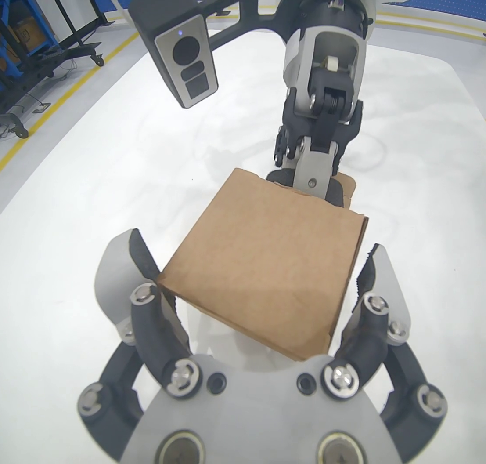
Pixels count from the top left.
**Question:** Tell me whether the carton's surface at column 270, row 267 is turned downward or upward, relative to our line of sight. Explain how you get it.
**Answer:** Normal (right, down, forward): [-0.08, -0.47, -0.88]
Result: Upward

